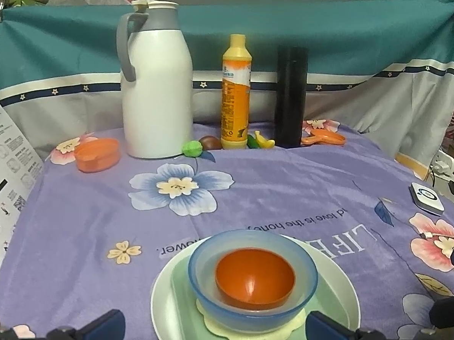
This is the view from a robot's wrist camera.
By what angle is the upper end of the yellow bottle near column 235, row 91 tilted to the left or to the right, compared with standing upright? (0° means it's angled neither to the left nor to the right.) 0°
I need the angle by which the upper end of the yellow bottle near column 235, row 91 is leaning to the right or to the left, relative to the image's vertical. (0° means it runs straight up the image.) 2° to the right
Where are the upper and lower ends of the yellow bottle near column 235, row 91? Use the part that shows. column 237, row 34 and column 233, row 149
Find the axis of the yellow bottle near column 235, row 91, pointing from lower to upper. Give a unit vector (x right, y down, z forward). [0.04, -0.93, -0.38]
